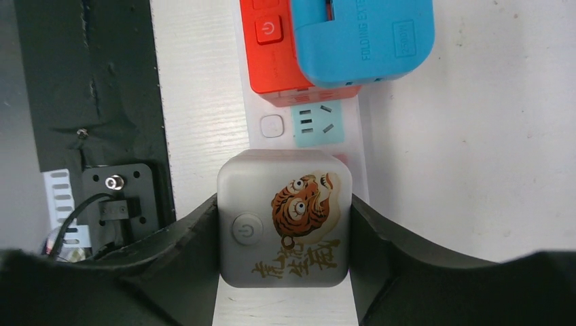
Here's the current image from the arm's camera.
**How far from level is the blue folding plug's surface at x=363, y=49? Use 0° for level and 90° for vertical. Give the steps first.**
Normal (right, down, forward): x=-0.09, y=0.15, z=-0.98
Up: x=-0.15, y=0.07, z=-0.99
Result: 5 degrees.

